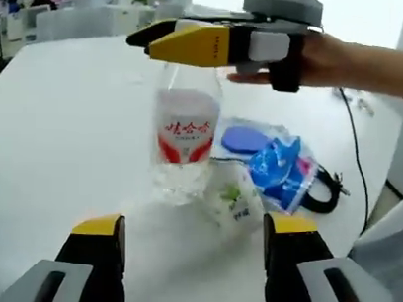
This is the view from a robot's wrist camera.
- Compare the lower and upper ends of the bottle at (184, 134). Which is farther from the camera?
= lower
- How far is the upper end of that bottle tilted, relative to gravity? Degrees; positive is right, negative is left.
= -6
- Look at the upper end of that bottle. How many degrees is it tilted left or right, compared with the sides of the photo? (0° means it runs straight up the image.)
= right by 5°
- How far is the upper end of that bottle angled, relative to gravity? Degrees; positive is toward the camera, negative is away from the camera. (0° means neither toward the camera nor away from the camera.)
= -3
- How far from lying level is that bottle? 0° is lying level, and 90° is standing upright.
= 83°
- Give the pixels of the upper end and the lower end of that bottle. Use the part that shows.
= (190, 65) and (179, 204)
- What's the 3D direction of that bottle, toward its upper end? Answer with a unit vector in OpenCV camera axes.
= (0.11, -0.79, -0.60)
